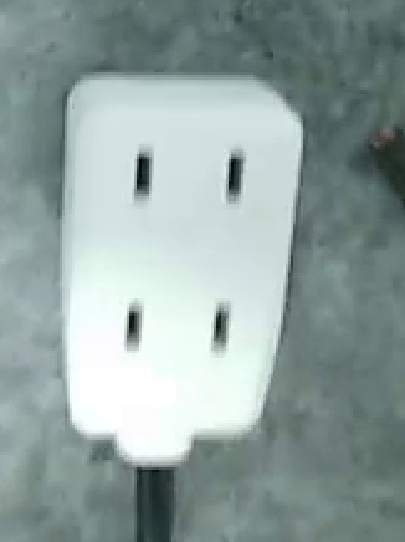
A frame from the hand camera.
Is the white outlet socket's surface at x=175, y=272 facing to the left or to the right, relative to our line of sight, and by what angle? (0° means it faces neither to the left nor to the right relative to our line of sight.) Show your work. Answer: Normal (right, down, forward): [0.13, 0.37, -0.92]
Result: To the right by 7°.
